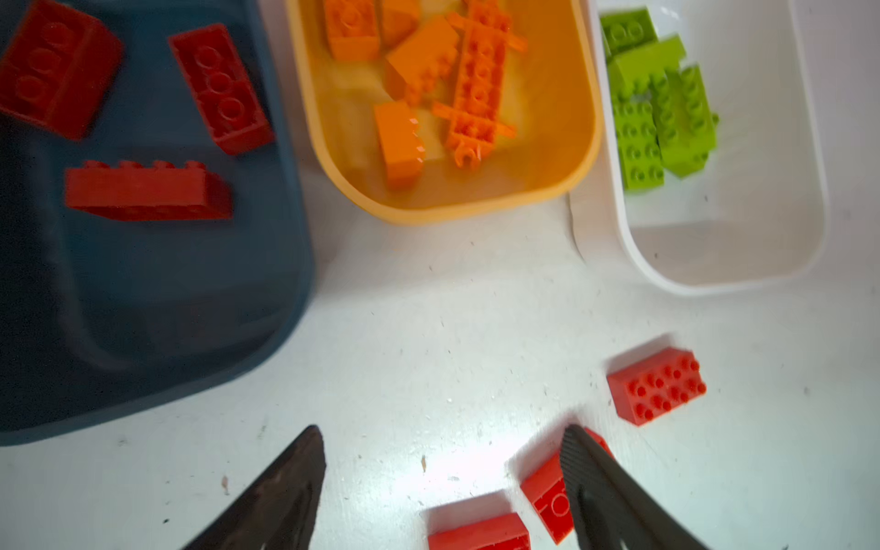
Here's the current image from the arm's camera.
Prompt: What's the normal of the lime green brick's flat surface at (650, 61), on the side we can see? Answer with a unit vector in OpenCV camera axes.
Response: x=0.22, y=0.03, z=-0.97

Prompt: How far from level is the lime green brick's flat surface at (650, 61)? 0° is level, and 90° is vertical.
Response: 6 deg.

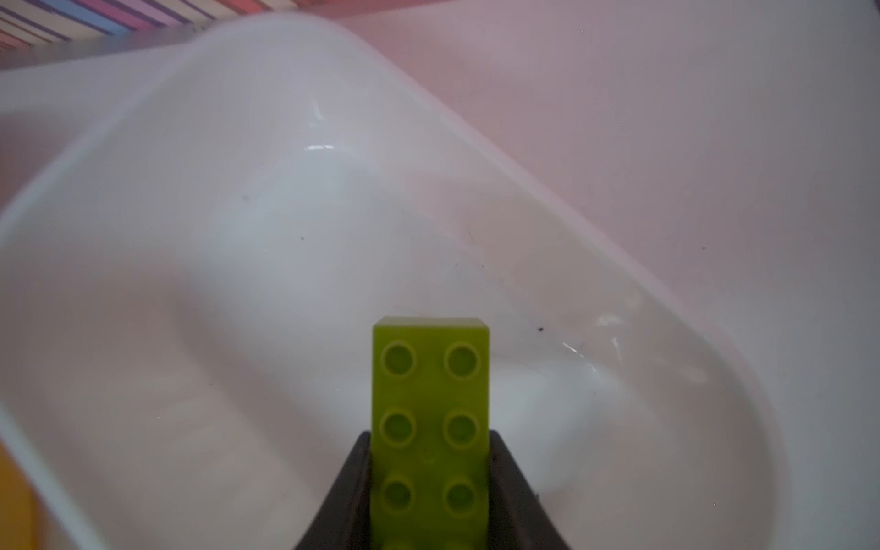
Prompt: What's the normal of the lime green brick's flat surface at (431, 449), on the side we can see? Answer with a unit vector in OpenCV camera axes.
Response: x=0.06, y=-0.12, z=-0.99

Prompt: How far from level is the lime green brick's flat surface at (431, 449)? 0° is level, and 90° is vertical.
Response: 4 deg.

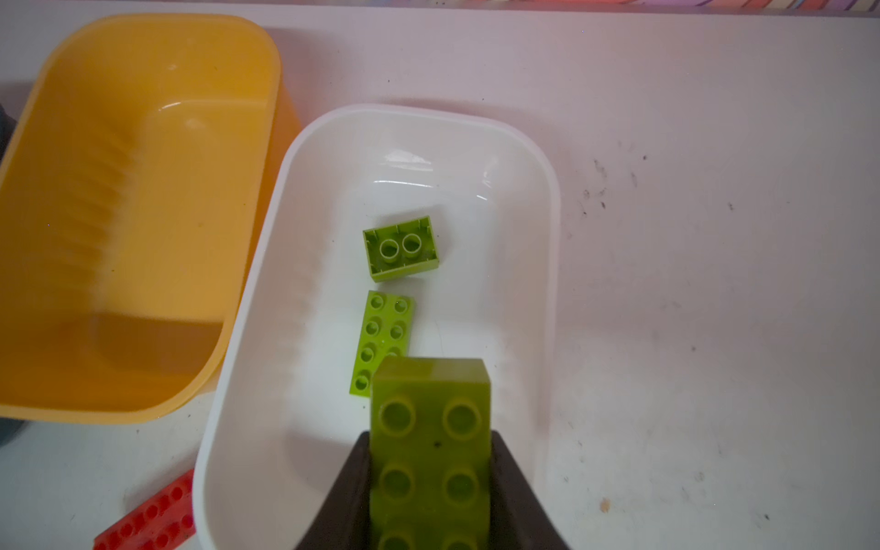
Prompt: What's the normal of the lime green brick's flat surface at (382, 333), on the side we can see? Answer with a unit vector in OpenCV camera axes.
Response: x=0.01, y=-0.25, z=-0.97

